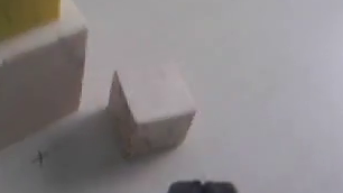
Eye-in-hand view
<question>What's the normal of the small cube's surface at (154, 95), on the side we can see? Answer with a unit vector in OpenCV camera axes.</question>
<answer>x=0.23, y=-0.53, z=-0.82</answer>
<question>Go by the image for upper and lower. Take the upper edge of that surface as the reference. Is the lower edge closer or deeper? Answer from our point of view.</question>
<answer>closer</answer>
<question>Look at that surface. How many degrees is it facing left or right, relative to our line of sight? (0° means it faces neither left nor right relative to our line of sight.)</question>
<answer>14° right</answer>
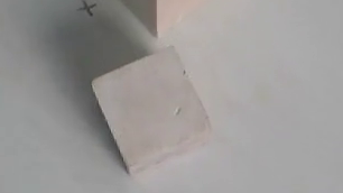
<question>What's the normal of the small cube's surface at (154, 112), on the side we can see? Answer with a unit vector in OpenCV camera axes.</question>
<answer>x=0.01, y=-0.28, z=-0.96</answer>
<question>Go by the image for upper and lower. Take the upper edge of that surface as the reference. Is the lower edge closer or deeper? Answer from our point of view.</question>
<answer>closer</answer>
